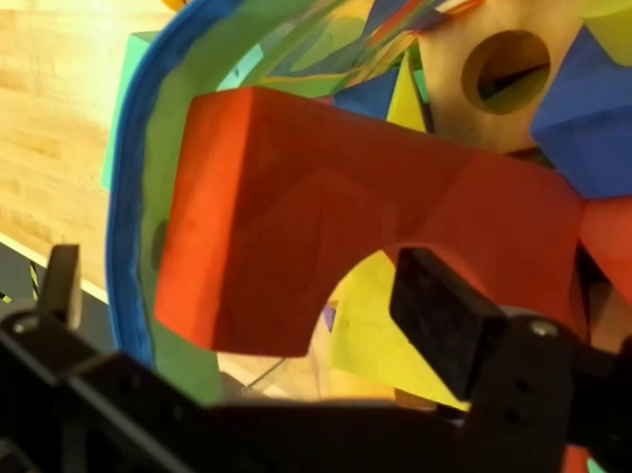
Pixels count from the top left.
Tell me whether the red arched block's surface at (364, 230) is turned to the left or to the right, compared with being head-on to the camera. Right.
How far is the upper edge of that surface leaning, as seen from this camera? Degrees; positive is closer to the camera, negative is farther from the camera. 10
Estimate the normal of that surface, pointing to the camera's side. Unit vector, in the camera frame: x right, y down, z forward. (0.65, 0.14, -0.75)
